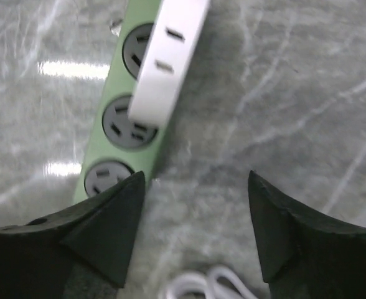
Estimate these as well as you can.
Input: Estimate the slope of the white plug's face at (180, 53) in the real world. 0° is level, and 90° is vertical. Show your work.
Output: Normal (right, down, forward): (0.08, 0.28, -0.96)
Up: (-0.05, 0.22, -0.97)
Result: 9°
